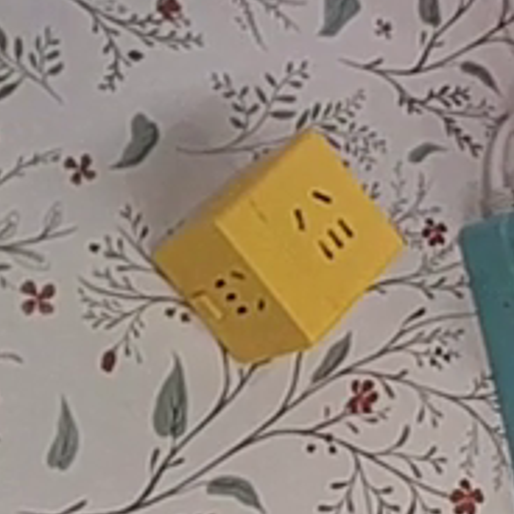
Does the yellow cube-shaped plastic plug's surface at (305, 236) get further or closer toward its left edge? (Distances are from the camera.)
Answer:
closer
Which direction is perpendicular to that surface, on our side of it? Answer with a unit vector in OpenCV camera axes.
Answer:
x=0.46, y=-0.23, z=-0.86
